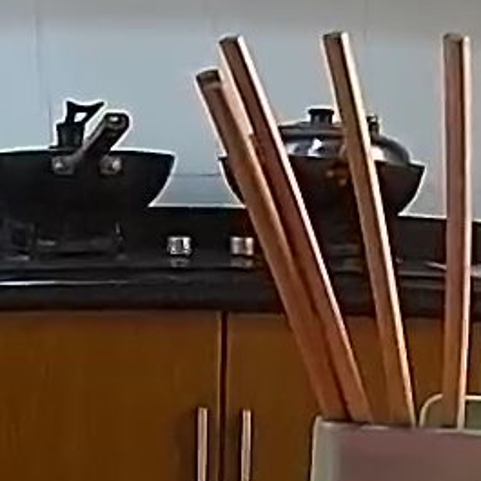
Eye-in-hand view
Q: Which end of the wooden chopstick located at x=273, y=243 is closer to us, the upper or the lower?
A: upper
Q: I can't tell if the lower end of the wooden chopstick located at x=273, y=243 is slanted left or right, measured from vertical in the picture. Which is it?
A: right
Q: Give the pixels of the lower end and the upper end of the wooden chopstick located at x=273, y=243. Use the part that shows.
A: x=335, y=420 and x=206, y=69
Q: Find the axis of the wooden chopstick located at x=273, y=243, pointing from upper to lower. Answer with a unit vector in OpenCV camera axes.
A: [0.32, 0.89, 0.32]
